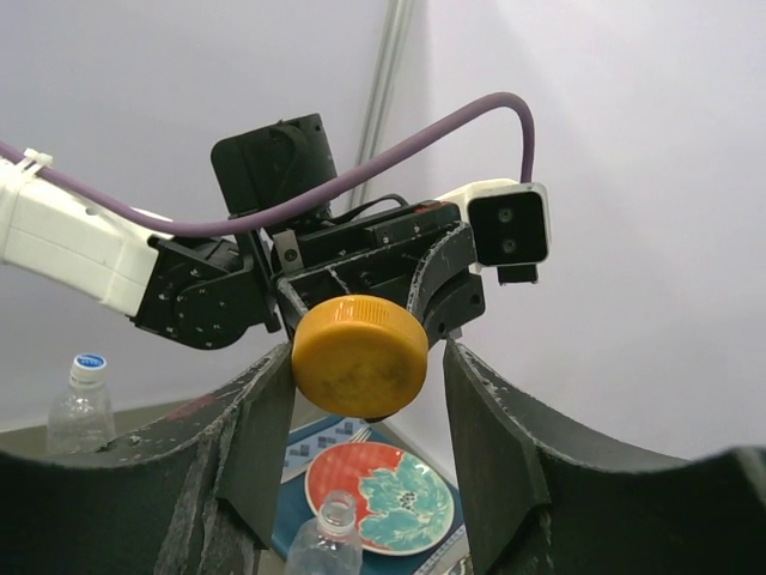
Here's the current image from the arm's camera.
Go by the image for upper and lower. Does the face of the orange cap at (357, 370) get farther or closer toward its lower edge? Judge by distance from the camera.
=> farther
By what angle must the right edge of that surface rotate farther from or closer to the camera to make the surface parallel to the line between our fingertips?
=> turn it farther from the camera by 5 degrees
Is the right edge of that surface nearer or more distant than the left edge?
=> nearer
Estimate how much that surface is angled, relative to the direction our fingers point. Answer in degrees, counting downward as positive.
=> -19
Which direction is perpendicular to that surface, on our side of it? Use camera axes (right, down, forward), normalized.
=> x=-0.07, y=0.51, z=-0.86
